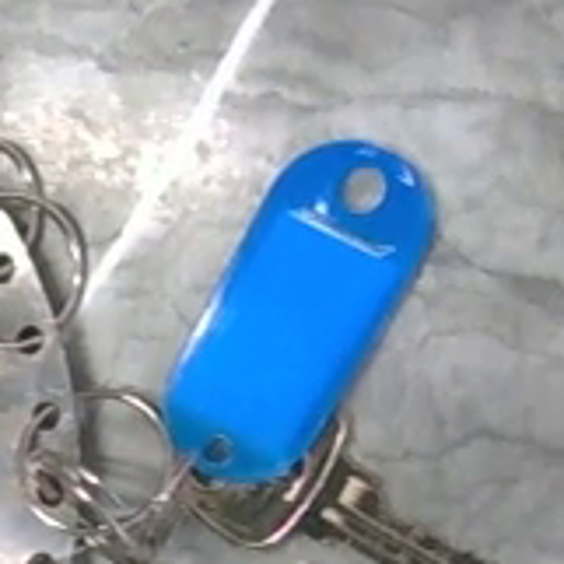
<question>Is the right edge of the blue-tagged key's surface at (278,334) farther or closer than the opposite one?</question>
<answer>closer</answer>
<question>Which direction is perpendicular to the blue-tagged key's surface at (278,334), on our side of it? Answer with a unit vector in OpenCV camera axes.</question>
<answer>[-0.18, -0.07, -0.98]</answer>
